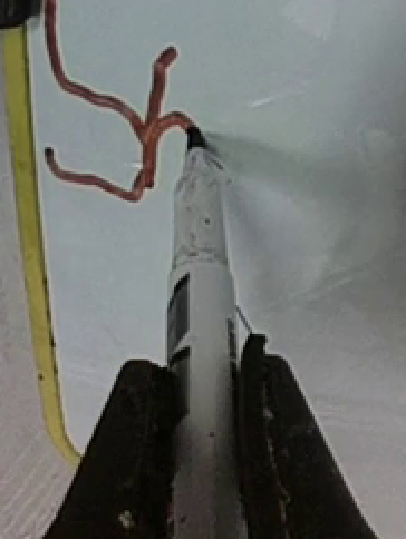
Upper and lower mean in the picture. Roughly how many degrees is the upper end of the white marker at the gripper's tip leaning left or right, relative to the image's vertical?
1° left
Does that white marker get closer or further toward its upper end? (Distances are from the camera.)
further
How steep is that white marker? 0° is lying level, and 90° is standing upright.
34°
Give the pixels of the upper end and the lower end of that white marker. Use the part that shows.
(200, 127) and (205, 538)
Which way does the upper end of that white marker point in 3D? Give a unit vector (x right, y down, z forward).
(-0.01, -0.62, 0.79)
